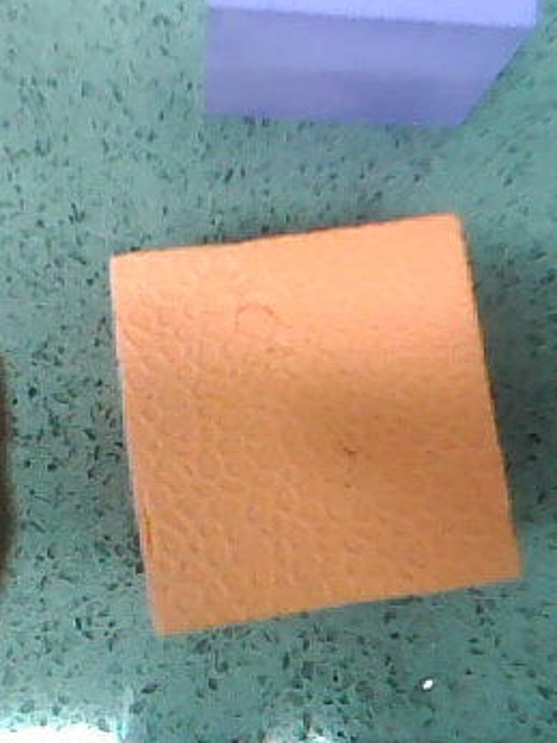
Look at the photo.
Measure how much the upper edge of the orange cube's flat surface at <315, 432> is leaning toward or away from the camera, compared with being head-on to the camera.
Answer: away from the camera by 2 deg
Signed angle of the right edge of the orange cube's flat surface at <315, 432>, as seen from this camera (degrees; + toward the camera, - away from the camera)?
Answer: -6
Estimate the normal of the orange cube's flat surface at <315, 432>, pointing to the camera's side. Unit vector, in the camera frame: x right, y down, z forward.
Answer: (0.08, -0.09, -0.99)
